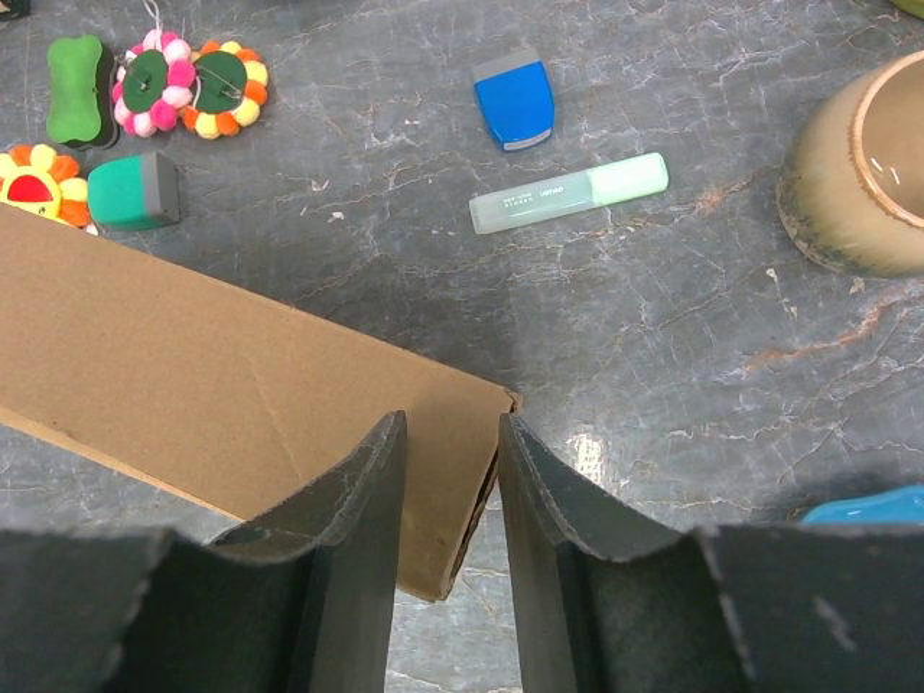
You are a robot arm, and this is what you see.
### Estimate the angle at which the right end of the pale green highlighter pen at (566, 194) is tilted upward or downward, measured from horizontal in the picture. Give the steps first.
Ends: right (667, 171); left (472, 217)
Result: upward by 13°

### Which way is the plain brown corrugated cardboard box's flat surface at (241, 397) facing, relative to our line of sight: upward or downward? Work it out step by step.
Normal (right, down, forward): (0.01, -0.42, -0.91)
Result: upward

